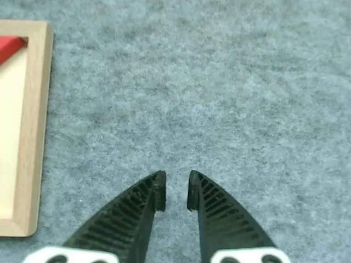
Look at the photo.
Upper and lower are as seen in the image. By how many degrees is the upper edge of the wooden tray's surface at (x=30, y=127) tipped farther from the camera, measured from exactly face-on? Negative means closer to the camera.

7

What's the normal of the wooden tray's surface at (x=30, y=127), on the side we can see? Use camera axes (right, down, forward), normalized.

(-0.02, -0.09, -1.00)

